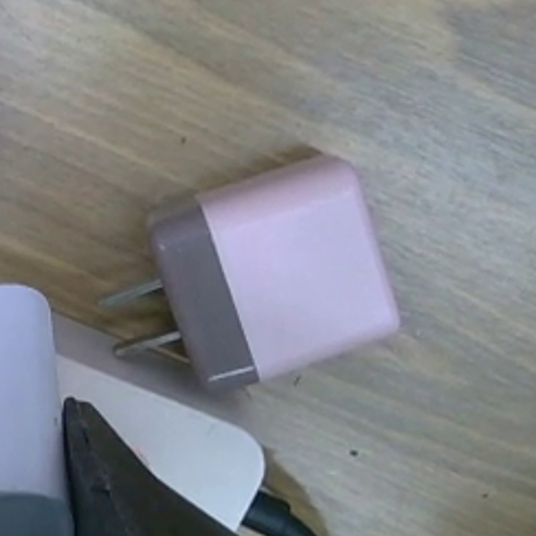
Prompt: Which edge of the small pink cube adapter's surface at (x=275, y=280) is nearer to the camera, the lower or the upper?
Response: the upper edge

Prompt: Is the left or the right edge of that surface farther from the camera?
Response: the right edge

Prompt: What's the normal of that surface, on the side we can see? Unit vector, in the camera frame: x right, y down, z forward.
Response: [0.17, 0.20, -0.97]

